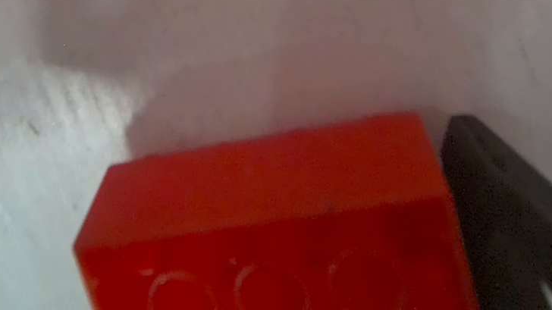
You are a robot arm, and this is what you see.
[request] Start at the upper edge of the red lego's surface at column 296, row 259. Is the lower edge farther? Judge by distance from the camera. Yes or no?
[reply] Yes
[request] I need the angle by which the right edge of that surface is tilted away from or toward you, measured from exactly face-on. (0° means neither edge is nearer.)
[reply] 2 degrees away
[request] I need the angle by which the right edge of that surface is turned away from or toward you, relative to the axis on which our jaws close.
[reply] 7 degrees toward
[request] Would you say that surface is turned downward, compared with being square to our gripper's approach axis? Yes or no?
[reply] No
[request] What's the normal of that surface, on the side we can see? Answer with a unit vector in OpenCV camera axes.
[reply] (0.00, 0.52, -0.86)
